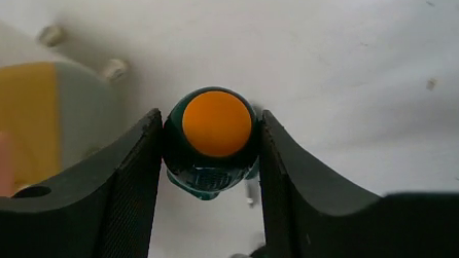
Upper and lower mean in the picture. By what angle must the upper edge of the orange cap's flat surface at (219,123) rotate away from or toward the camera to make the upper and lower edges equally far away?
Turn it toward the camera by 15°

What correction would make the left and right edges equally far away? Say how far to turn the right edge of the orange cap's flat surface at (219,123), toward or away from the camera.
Turn it toward the camera by 2°

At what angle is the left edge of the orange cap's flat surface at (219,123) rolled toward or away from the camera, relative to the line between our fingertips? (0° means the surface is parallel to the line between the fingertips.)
Toward by 3°

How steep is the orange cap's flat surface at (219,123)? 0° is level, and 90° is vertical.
55°

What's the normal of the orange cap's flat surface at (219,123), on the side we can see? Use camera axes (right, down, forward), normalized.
(0.06, -0.25, -0.97)

